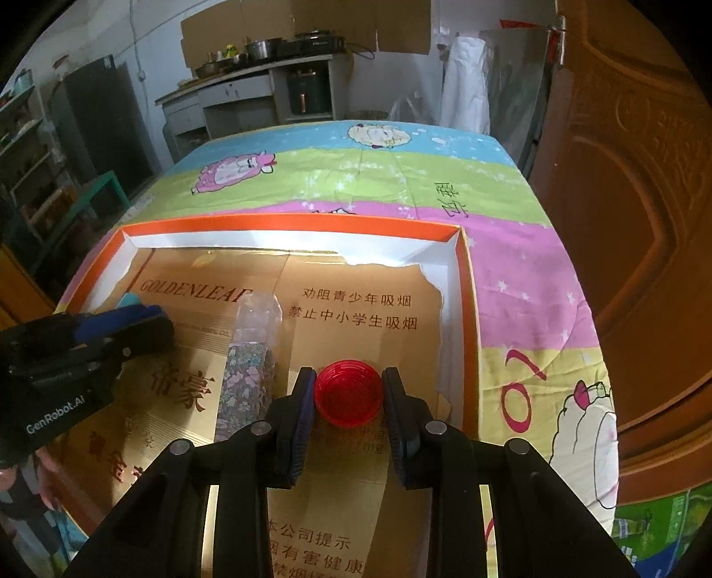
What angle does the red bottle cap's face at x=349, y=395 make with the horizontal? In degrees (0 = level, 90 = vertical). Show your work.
Normal (right, down, forward): [-0.06, -0.46, -0.88]
Up: [-0.02, -0.63, -0.77]
Result: 12°.

